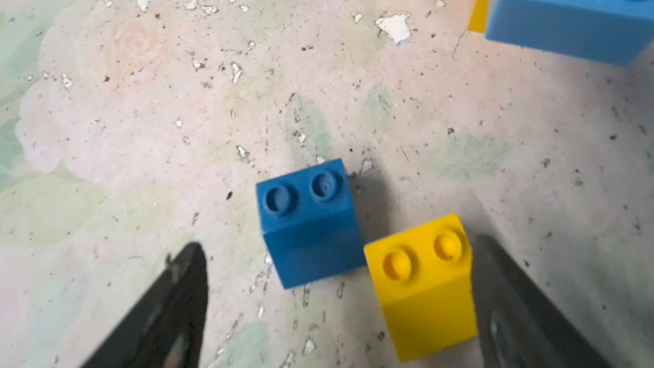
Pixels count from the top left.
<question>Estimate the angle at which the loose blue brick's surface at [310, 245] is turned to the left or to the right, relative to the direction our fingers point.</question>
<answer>7 degrees to the right</answer>
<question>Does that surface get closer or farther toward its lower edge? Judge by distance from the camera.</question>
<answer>farther</answer>
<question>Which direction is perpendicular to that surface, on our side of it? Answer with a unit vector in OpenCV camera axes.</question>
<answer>x=0.11, y=0.64, z=-0.76</answer>
